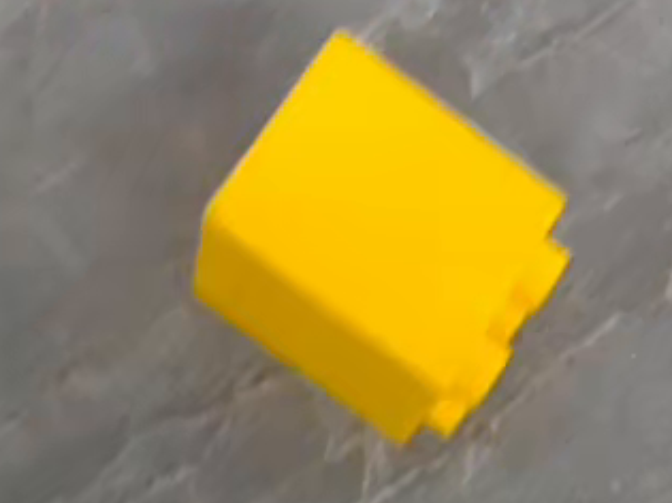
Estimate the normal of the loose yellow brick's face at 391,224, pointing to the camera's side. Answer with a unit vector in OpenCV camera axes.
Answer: x=0.13, y=-0.30, z=-0.94
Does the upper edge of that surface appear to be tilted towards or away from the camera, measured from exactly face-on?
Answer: Away from the camera
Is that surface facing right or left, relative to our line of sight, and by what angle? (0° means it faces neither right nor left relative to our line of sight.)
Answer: Right by 10°
